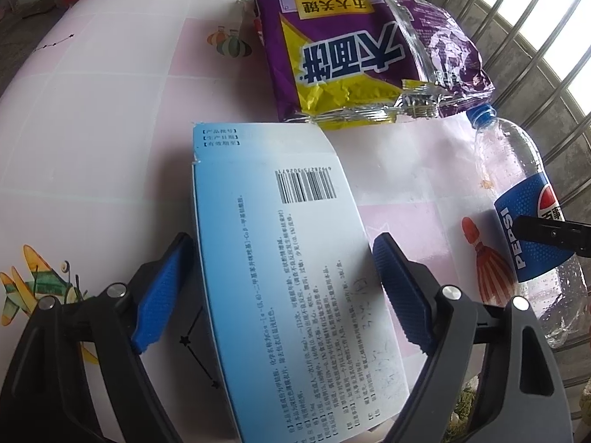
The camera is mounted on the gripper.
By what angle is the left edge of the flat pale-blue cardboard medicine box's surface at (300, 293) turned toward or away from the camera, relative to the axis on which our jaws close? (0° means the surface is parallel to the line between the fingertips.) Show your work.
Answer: Normal (right, down, forward): x=0.34, y=-0.37, z=-0.86
Line between the fingertips: x=1.00, y=0.00, z=0.07
Result: toward by 16°
